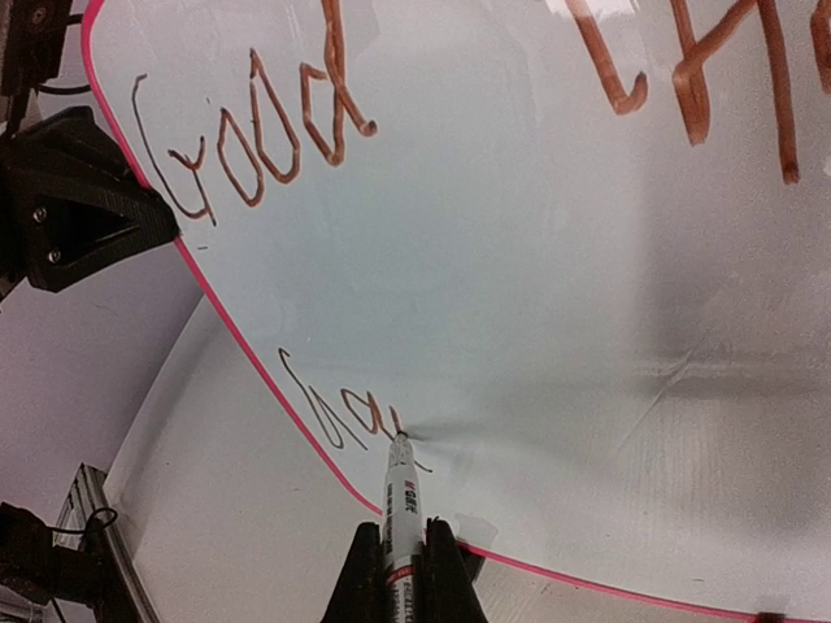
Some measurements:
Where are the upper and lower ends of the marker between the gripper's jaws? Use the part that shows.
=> column 403, row 432 and column 402, row 622
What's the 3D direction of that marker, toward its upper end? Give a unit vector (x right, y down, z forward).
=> (-0.02, -0.16, 0.99)
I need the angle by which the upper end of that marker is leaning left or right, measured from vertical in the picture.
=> 0 deg
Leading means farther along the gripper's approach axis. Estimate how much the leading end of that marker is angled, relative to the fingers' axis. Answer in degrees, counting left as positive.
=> 0
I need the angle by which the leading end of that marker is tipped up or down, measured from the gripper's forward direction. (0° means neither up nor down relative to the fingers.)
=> down by 17 deg
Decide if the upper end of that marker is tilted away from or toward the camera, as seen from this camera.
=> away
